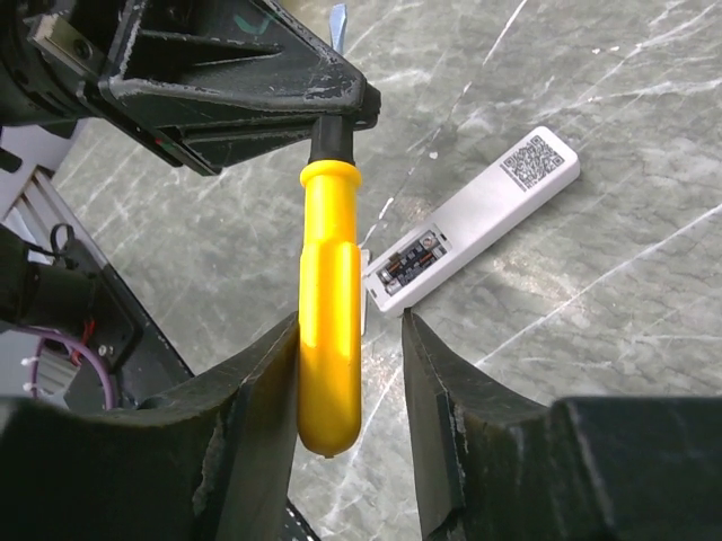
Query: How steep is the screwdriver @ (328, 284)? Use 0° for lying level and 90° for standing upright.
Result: 2 deg
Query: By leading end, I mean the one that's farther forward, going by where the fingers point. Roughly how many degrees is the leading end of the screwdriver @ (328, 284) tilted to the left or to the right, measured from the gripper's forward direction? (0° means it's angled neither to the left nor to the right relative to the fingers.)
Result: left by 1 deg
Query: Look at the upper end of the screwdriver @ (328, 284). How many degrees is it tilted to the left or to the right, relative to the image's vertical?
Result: right by 1 deg
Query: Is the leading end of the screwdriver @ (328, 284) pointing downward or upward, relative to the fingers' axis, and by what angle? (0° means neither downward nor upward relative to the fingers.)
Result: up by 24 deg
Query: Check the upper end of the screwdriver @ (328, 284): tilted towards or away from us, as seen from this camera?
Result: away
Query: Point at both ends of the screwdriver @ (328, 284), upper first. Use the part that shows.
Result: (331, 115) and (325, 457)
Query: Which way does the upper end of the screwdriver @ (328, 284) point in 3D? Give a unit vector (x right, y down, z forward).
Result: x=0.00, y=-0.96, z=0.27
